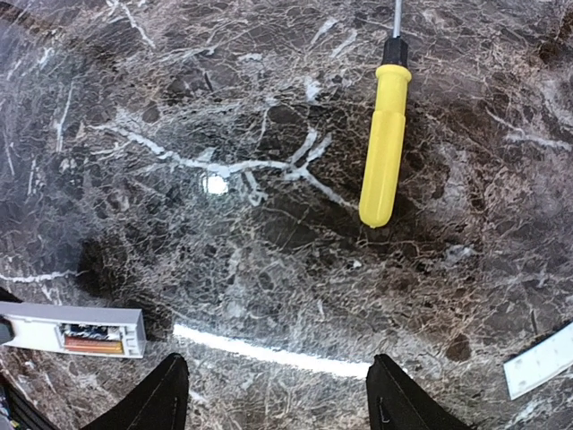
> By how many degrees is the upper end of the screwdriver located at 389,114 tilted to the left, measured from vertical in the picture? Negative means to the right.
-7
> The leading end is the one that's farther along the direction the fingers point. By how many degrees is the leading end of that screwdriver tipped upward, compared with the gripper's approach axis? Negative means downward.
67
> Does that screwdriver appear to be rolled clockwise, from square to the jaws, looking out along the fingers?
Yes
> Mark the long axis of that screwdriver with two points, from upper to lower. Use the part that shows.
398,0 and 371,227
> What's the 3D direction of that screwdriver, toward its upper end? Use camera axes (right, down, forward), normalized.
(0.19, -0.98, -0.03)
